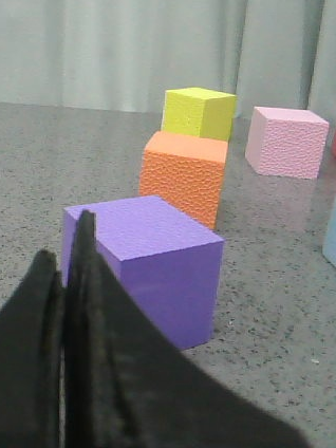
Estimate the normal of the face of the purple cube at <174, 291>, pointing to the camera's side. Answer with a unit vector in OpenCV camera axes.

(0.59, 0.38, -0.71)

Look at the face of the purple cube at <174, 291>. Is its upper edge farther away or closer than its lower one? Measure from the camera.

Closer

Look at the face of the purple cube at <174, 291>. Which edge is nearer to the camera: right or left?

The left edge

